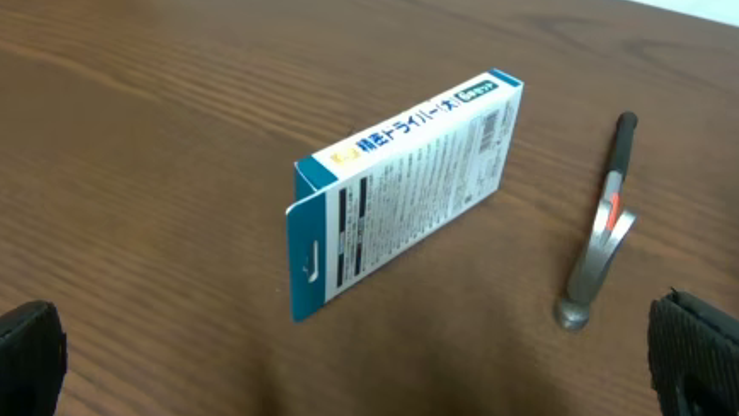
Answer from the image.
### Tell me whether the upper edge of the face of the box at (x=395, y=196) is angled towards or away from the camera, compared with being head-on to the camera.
Towards

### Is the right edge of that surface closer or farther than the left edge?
Farther

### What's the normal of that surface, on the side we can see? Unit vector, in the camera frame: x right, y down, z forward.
(0.65, 0.56, -0.51)

